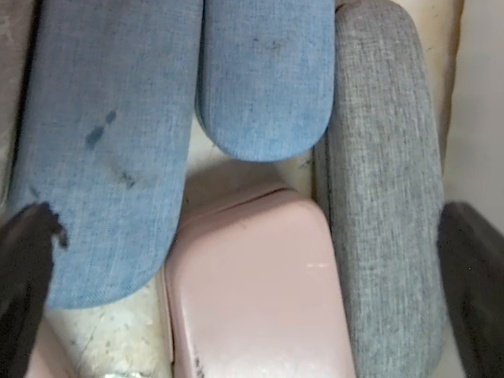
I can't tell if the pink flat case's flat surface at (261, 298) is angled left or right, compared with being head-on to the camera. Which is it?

Right.

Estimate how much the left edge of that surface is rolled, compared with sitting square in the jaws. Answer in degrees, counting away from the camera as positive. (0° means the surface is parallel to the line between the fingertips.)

-22

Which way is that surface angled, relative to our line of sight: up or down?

Down.

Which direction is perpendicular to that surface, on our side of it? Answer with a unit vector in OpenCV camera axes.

[0.40, 0.23, -0.88]

